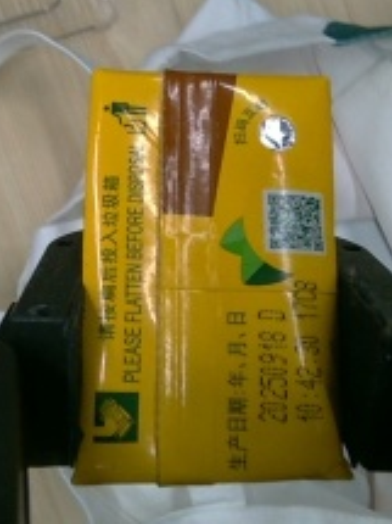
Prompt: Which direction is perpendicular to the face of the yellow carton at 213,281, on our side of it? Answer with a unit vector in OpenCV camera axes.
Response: (0.08, -0.07, -0.99)

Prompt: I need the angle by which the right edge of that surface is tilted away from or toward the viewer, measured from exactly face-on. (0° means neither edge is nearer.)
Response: away from the viewer by 6 degrees

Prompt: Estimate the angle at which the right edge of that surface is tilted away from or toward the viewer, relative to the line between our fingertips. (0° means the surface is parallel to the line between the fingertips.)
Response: toward the viewer by 1 degree

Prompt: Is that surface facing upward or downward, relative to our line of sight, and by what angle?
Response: upward by 2 degrees

